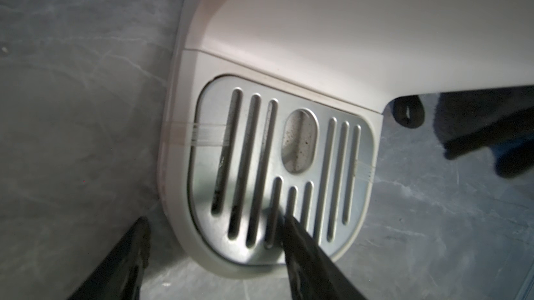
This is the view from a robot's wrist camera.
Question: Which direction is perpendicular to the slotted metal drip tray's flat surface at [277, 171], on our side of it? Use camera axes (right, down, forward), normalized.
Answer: [0.56, 0.15, -0.82]

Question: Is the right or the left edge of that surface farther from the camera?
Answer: right

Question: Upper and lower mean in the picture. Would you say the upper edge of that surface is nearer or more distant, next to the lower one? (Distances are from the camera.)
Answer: nearer

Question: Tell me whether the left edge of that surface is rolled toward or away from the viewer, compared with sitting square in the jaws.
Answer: toward

